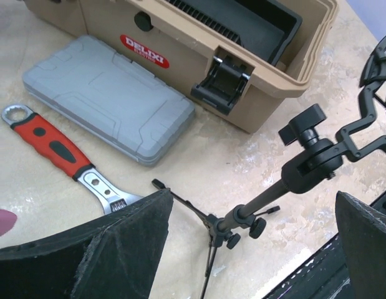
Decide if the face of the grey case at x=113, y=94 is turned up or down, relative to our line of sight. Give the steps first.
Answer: Normal (right, down, forward): (0.13, -0.40, -0.91)
Result: Up
